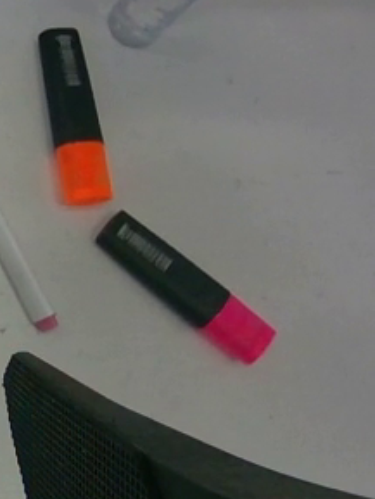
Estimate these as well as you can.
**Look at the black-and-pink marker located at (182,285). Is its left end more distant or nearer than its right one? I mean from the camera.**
Nearer.

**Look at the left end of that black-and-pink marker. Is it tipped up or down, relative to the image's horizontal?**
Up.

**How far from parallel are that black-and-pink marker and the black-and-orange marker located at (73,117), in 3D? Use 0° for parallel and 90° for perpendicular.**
43°.

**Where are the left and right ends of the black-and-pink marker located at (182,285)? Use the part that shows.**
(107,224) and (264,353)

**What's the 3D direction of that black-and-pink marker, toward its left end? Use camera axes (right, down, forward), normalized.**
[-0.72, -0.66, -0.22]

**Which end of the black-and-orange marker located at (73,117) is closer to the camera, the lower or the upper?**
The lower end.

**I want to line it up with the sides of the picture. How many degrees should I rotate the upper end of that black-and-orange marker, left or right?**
Turn it right by 10°.

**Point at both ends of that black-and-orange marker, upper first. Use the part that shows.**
(57,27) and (88,205)

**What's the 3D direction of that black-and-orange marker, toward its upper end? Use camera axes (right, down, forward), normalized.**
[-0.18, -0.96, 0.19]

